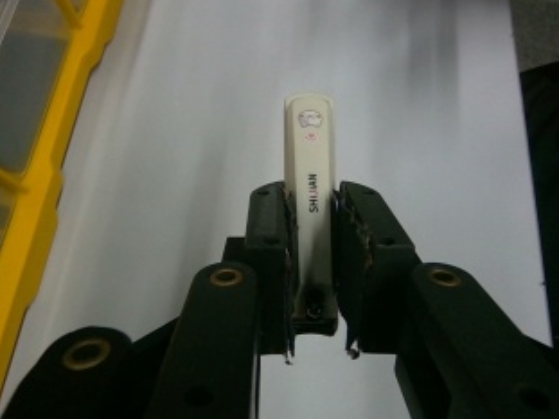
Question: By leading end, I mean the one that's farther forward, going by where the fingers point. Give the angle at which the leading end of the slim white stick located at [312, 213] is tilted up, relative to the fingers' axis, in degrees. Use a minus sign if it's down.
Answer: 66

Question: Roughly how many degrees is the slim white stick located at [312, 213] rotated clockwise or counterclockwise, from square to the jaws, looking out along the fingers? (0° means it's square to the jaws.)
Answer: 2° counterclockwise.

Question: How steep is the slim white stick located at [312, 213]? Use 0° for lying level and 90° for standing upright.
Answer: 12°.

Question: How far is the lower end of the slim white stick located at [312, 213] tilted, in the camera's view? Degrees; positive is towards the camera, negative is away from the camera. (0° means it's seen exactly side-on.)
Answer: 5

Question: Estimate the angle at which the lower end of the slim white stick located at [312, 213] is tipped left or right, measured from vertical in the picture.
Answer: 2° right.

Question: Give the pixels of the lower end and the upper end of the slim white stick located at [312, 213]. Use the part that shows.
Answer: [317, 335] and [307, 94]

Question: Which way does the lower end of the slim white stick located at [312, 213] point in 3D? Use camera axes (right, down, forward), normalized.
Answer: x=0.03, y=0.99, z=-0.10

